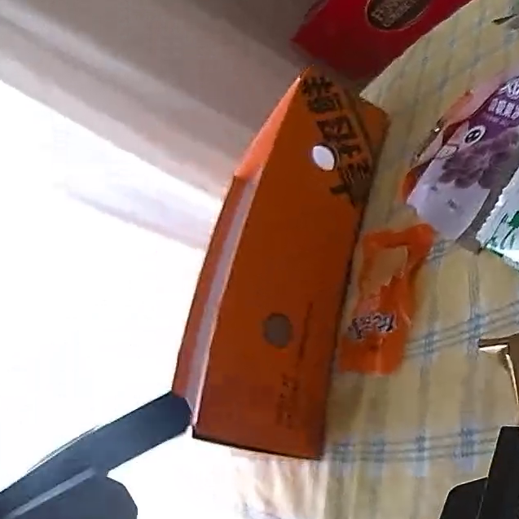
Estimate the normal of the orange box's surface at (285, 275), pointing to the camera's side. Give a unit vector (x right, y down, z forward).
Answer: (0.35, -0.30, -0.89)
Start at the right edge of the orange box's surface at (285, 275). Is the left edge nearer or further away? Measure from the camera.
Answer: Nearer
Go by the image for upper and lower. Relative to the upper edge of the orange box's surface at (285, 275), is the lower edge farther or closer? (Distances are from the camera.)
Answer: Closer
